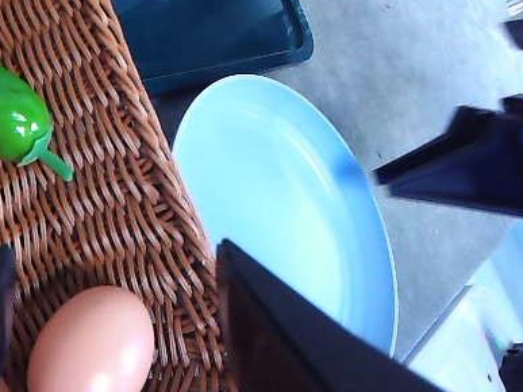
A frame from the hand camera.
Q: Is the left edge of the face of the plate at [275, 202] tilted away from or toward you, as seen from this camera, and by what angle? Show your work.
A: Normal (right, down, forward): (0.75, -0.25, -0.62)
Result: toward by 51 degrees
